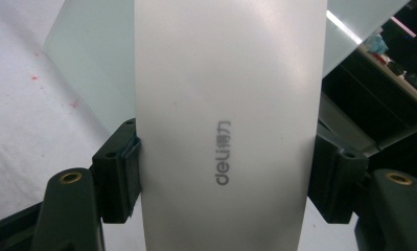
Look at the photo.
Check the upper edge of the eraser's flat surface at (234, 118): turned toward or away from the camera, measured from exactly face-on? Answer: toward the camera
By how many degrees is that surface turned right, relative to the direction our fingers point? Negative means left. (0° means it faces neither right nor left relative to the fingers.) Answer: -4
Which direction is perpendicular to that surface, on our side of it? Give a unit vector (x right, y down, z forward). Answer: x=-0.03, y=0.19, z=-0.98
